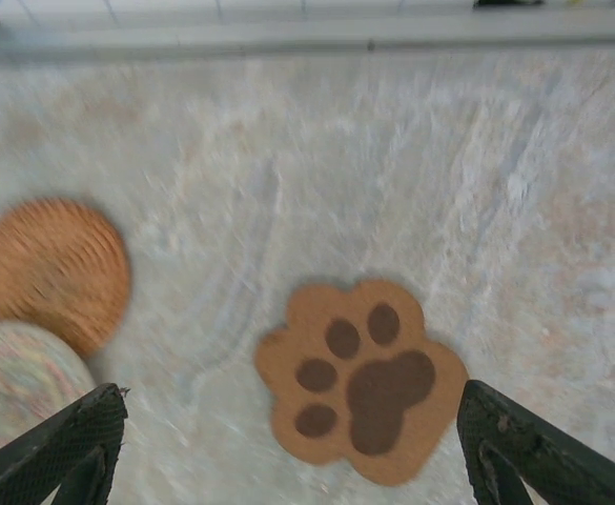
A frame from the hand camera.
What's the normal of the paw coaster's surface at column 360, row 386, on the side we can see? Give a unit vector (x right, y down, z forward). (0.02, -0.11, -0.99)
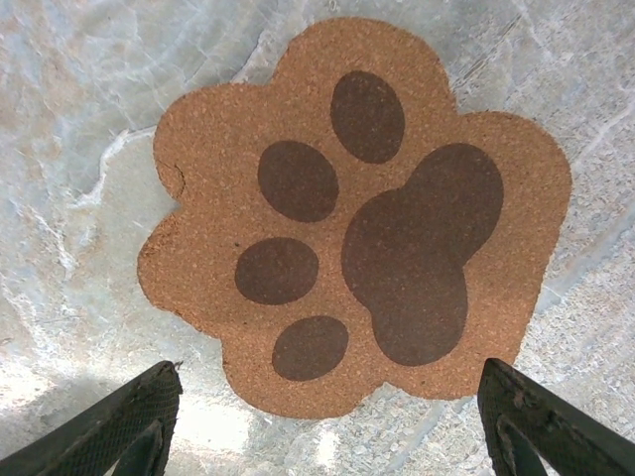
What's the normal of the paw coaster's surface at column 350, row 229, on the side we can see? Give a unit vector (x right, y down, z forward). (0.06, 0.21, -0.98)
